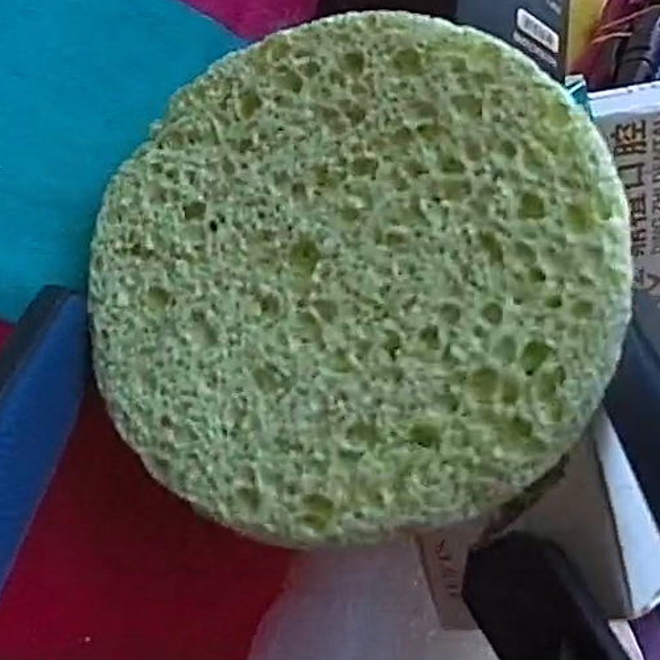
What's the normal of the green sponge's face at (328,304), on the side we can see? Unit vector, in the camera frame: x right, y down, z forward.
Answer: x=-0.15, y=-0.13, z=-0.98
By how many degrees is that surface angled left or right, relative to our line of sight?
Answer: 9° left
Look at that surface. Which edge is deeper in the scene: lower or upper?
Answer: the upper edge
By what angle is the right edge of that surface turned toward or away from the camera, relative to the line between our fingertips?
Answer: 9° toward the camera
